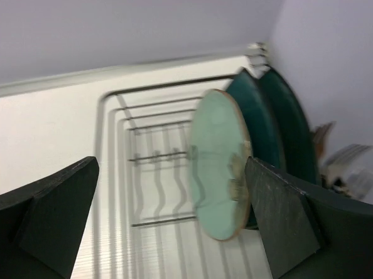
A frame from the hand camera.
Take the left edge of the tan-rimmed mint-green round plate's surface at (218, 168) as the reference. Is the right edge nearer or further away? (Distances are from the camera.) Nearer.
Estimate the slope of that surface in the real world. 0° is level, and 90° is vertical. 71 degrees.
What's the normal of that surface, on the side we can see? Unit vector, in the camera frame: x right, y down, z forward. [-0.94, 0.02, -0.35]
